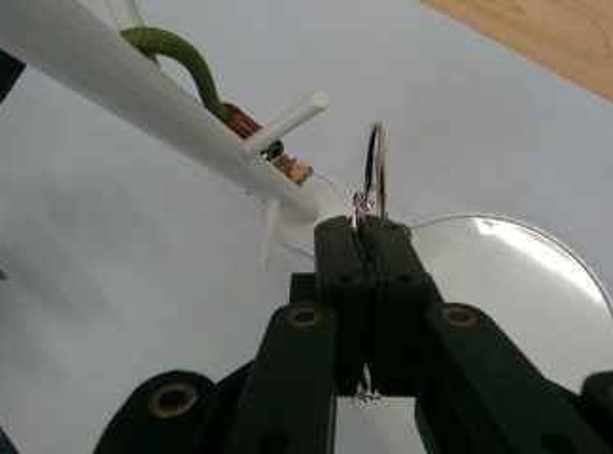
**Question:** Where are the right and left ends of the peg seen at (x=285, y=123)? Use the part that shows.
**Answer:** (x=328, y=95) and (x=243, y=152)

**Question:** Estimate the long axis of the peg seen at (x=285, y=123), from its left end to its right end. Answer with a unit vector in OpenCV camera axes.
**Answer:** x=0.64, y=-0.23, z=-0.73

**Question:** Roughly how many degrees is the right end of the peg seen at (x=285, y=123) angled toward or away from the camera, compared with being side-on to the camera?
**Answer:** 44 degrees toward.

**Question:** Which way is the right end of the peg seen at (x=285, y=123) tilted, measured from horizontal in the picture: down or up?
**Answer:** Up.

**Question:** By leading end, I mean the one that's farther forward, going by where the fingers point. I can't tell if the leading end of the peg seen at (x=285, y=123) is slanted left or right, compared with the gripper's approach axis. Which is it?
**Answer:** Left.

